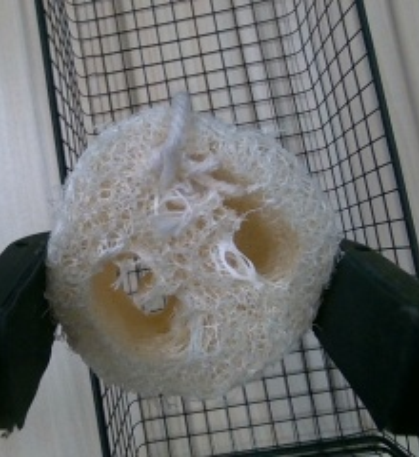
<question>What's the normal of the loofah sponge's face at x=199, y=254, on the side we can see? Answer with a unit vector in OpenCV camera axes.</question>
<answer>[0.20, 0.01, -0.98]</answer>
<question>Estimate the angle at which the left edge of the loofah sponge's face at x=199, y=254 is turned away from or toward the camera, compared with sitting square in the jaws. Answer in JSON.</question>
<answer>{"direction": "toward", "degrees": 2}</answer>
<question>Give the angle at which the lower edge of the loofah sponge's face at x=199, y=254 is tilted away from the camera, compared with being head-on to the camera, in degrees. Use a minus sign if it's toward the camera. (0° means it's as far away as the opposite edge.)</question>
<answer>4</answer>
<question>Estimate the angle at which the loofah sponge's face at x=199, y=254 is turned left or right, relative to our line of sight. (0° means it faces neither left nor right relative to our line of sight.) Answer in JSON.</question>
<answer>{"direction": "right", "degrees": 10}</answer>
